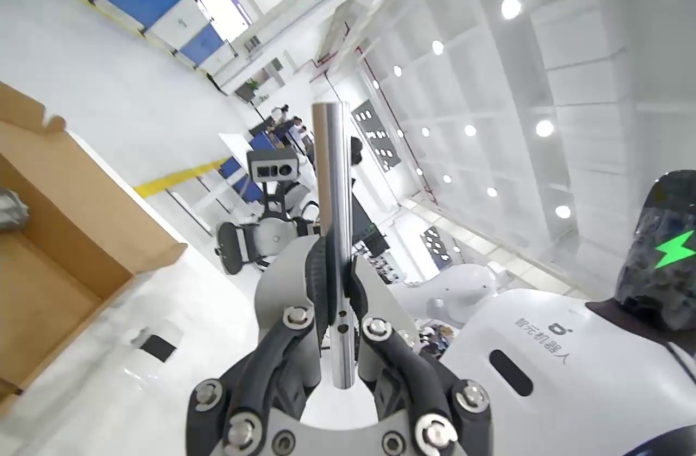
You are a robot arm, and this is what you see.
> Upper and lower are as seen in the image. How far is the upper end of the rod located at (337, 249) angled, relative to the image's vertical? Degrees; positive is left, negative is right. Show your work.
Ends: upper (330, 102); lower (344, 388)
Result: 3
